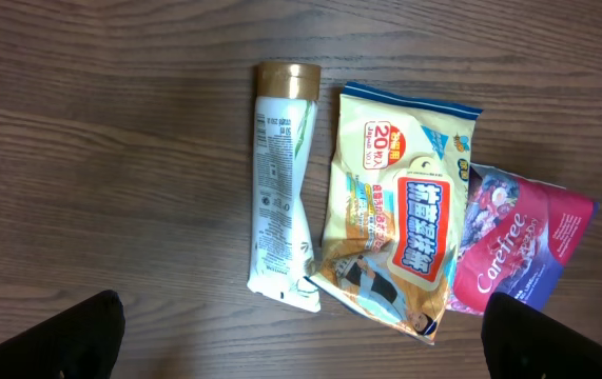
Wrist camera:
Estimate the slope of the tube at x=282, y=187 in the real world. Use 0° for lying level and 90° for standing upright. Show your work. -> Ends: upper x=286, y=63; lower x=278, y=310
Axis, lower to upper (right, down, forward): (0.05, -0.94, -0.35)
Up: (0.11, 0.29, -0.95)
Result: 4 degrees.
